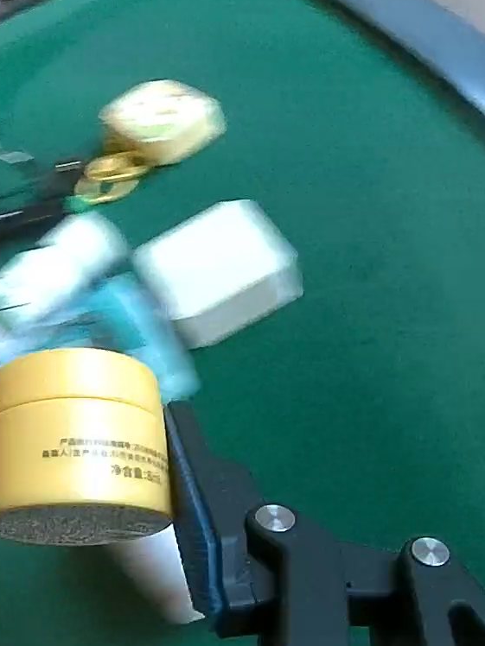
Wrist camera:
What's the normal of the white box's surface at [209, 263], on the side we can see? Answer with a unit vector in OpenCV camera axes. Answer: [-0.17, -0.52, -0.84]
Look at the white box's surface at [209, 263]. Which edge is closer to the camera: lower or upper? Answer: the lower edge
